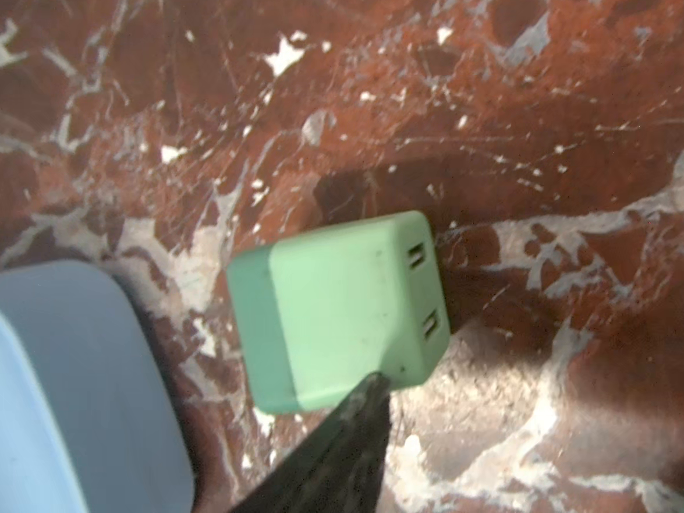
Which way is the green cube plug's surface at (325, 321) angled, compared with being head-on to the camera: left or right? left
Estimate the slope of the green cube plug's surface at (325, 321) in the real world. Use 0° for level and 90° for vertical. 2 degrees
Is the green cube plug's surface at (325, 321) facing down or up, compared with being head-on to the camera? down
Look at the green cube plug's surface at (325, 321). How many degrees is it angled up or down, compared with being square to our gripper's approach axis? 25 degrees up
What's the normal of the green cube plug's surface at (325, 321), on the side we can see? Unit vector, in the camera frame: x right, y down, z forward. x=-0.50, y=0.21, z=-0.84
